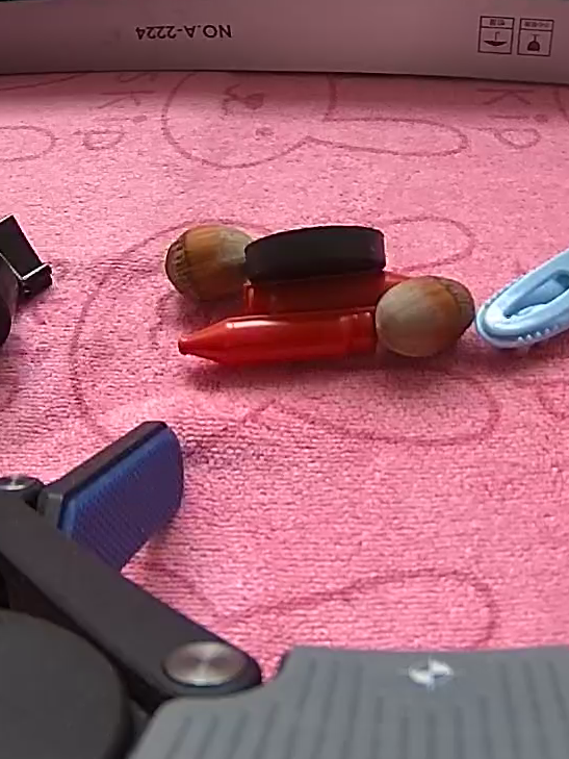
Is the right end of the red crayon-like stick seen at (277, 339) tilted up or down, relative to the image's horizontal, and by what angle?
Up by 4 degrees
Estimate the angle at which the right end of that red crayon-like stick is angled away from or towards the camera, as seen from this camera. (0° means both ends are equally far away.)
Towards the camera by 3 degrees
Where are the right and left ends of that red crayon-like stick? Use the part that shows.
(375, 331) and (178, 346)
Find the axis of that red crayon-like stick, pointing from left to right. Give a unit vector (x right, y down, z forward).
[1.00, -0.08, -0.05]
